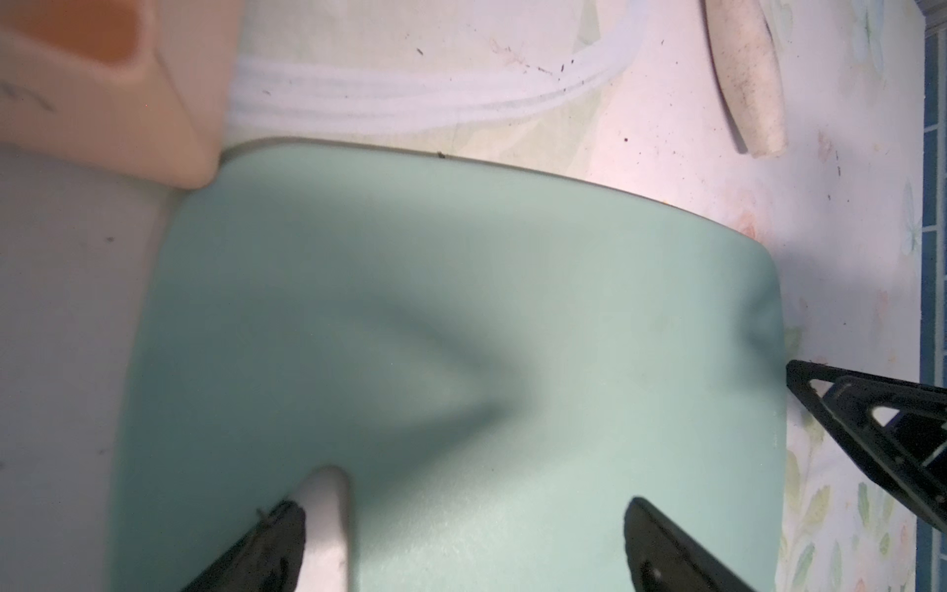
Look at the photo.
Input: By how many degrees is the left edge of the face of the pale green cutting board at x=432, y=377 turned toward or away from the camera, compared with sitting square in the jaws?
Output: 27° toward the camera
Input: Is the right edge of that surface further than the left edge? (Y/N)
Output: Y
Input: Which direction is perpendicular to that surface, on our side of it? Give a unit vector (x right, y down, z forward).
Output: x=0.47, y=-0.02, z=-0.88
